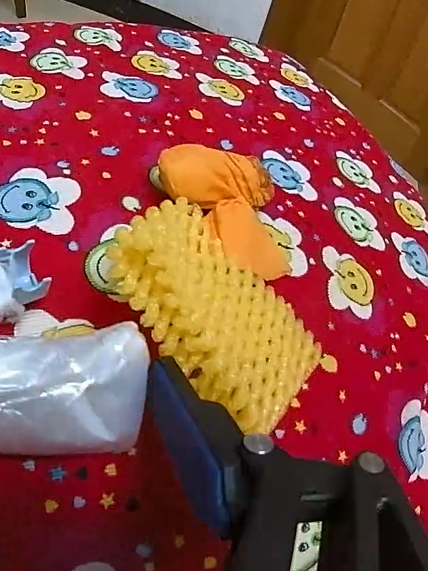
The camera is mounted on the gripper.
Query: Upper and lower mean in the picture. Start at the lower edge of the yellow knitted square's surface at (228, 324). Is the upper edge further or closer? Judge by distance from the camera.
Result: further
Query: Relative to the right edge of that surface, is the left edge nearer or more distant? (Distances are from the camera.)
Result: nearer
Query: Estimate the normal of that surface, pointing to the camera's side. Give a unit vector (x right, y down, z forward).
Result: (0.55, -0.42, -0.72)
